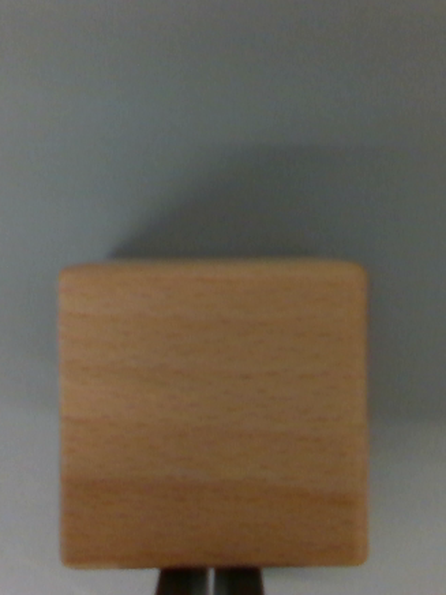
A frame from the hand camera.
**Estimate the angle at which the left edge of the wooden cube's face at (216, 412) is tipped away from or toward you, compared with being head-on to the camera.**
2° away.

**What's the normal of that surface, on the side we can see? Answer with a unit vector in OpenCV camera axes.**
[-0.03, 0.07, -1.00]

